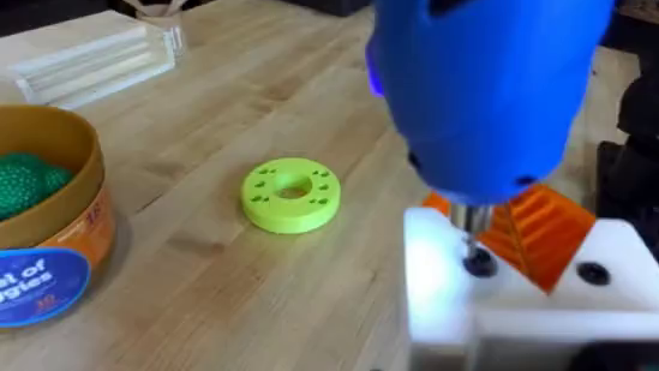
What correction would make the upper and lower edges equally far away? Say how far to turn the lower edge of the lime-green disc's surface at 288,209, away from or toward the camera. Turn it 47° away from the camera.
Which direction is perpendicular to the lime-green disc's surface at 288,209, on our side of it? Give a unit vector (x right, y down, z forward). [0.00, -0.76, -0.65]
